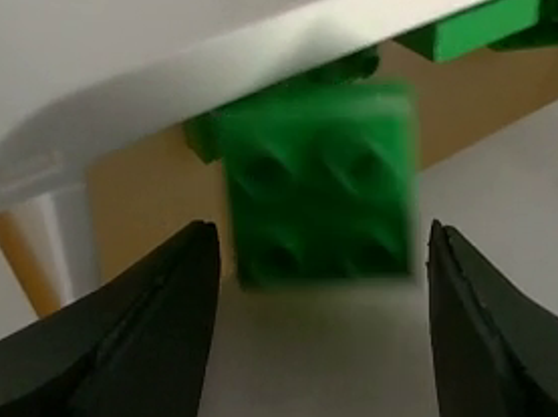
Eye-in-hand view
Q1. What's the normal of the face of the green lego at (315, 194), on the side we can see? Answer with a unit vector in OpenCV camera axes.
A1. x=-0.06, y=0.46, z=-0.88

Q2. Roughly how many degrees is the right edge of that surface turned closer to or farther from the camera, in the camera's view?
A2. 1° closer

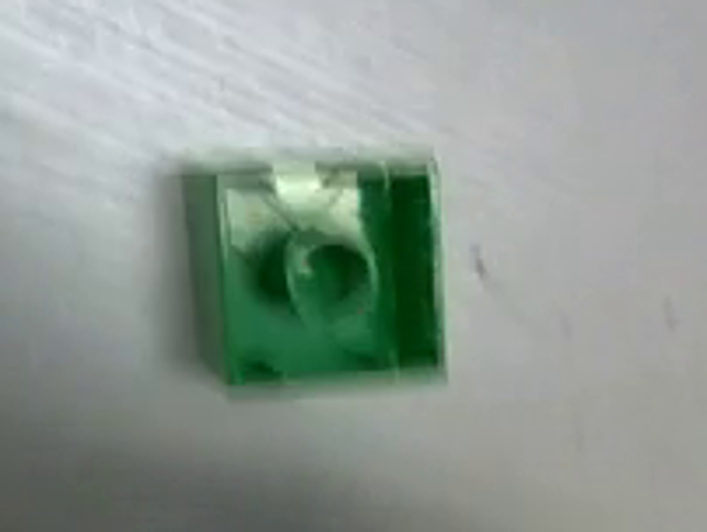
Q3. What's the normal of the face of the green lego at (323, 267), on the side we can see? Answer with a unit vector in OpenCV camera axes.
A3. x=0.26, y=0.10, z=-0.96

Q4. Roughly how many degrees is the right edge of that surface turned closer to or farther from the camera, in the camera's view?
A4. 14° farther

